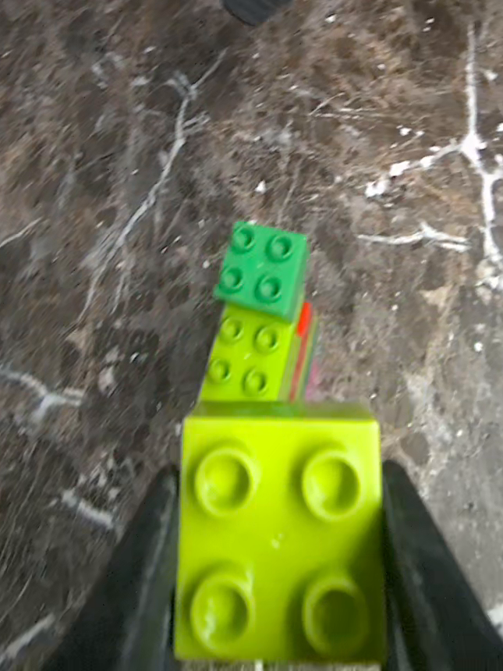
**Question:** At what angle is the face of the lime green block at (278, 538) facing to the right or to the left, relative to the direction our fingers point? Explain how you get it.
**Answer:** Normal (right, down, forward): x=-0.05, y=0.01, z=-1.00
Fingers: x=0.03, y=-0.66, z=0.75
Result: 1 degree to the left

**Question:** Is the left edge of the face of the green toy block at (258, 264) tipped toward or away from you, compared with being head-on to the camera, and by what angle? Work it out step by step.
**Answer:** Normal (right, down, forward): x=-0.24, y=-0.12, z=-0.96
Result: 14 degrees away from me

